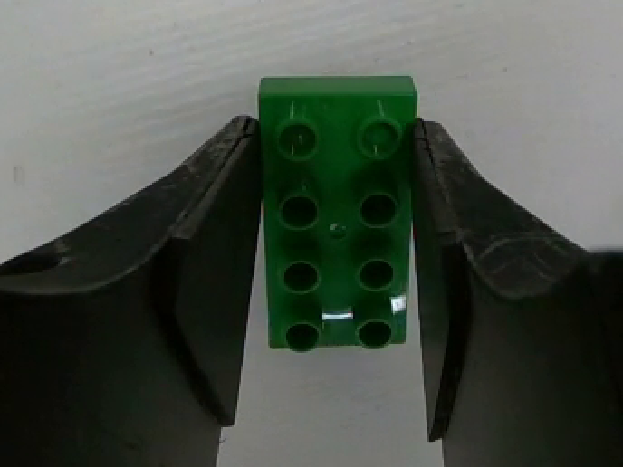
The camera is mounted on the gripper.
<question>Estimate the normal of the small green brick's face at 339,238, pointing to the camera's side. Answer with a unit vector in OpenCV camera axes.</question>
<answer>(0.02, 0.54, -0.84)</answer>
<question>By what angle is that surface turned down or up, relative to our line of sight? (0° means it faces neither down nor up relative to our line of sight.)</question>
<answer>33° down</answer>
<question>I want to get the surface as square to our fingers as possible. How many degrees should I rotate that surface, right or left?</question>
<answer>turn it 6° left</answer>
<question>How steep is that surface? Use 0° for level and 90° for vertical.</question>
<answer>11°</answer>
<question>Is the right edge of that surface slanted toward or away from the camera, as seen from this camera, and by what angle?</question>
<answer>4° away</answer>
